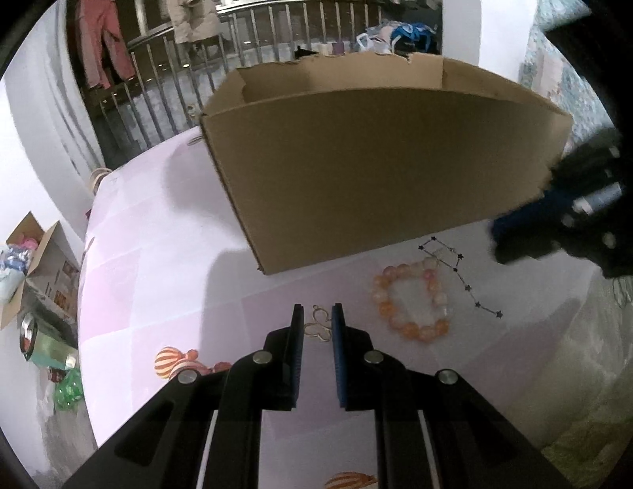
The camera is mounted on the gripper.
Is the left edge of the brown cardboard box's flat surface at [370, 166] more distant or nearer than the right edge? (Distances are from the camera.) Nearer
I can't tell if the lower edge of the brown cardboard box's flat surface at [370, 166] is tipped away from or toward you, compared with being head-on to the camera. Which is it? Away from me
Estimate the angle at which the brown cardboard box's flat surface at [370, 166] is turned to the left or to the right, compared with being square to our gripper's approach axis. 16 degrees to the right
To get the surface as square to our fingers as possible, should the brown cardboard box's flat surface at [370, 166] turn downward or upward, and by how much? Turn it 37 degrees upward
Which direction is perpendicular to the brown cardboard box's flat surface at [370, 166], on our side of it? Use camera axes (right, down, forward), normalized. [0.22, 0.75, -0.62]
